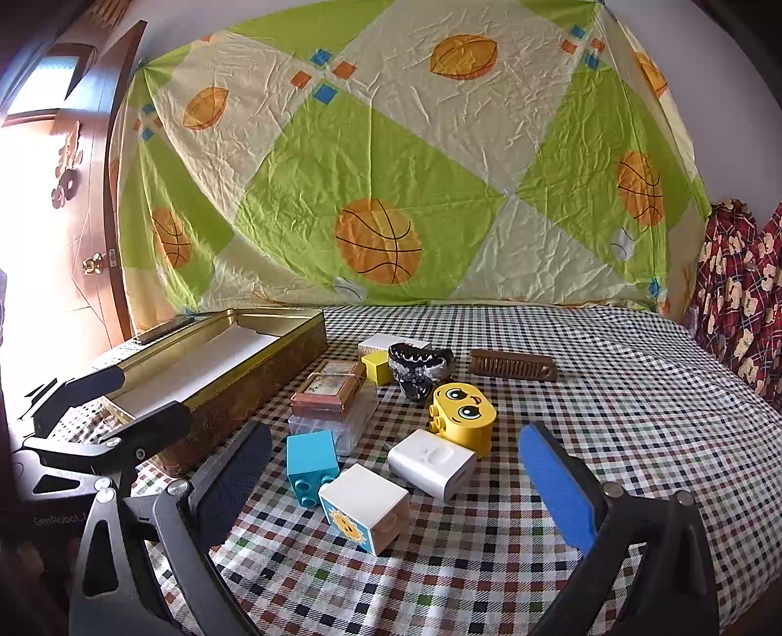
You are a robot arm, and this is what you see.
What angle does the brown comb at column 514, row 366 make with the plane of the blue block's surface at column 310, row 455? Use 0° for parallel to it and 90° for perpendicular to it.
1°
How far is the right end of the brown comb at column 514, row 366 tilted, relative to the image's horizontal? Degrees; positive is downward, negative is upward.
6
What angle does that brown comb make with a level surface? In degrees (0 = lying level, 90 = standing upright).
1°
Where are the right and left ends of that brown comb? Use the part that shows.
column 559, row 371 and column 468, row 361
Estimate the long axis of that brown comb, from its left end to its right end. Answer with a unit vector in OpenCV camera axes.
x=0.94, y=0.07, z=-0.34
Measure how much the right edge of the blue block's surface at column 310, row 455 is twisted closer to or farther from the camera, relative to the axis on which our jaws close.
3° closer
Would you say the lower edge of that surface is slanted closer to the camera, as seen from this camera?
Yes
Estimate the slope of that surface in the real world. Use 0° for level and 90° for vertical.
0°
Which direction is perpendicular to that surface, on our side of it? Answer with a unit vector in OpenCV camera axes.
x=-0.05, y=-0.95, z=-0.30
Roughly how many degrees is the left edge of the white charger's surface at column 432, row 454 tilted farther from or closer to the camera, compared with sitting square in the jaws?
5° farther
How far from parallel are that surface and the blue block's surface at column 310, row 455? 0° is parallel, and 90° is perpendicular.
2°
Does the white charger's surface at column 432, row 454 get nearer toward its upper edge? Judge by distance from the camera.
No
